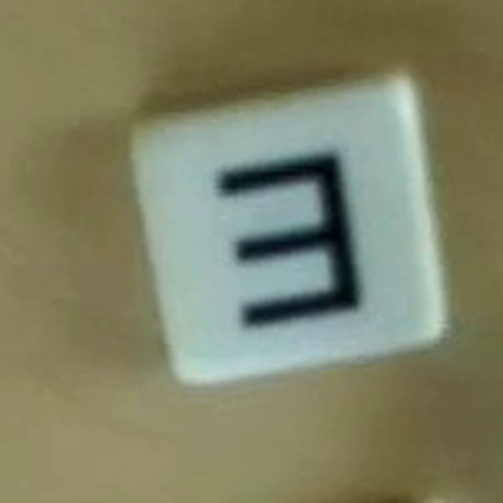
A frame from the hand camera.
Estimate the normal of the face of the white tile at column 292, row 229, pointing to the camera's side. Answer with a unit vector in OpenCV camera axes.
x=0.02, y=0.33, z=-0.94
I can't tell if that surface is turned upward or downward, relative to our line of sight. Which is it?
downward
